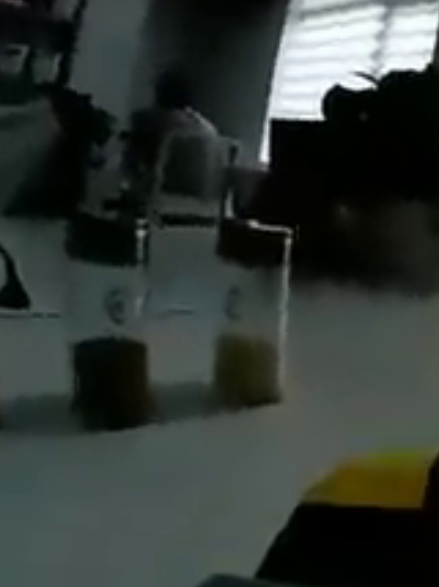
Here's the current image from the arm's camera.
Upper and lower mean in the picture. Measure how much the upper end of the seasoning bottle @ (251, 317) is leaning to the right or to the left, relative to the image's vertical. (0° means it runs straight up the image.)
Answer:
7° to the right
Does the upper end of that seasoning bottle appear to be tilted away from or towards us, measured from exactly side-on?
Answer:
towards us
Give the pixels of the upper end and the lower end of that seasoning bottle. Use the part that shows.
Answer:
(264, 224) and (243, 409)
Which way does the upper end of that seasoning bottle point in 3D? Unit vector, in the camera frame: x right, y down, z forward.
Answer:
[0.14, -0.96, -0.22]
